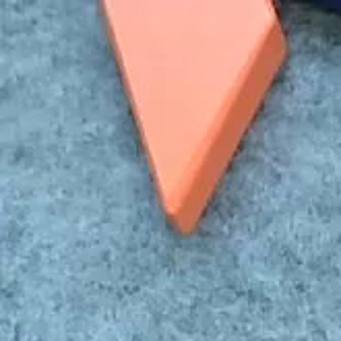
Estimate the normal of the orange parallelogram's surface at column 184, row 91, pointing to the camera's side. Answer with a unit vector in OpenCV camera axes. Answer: [-0.26, -0.38, -0.89]
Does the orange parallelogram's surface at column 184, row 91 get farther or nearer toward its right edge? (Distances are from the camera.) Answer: nearer
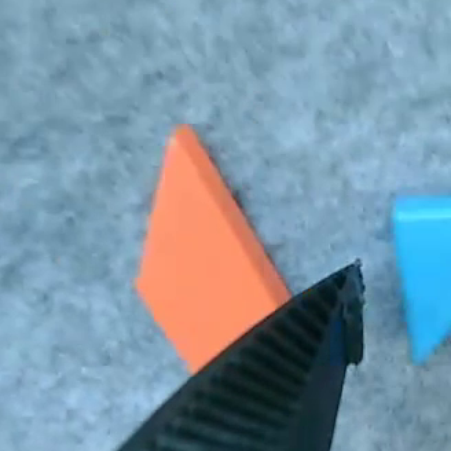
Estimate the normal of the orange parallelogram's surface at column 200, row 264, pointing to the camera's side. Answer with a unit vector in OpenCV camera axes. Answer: [-0.34, 0.40, -0.85]
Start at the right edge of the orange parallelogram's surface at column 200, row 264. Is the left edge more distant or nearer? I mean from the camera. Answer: more distant
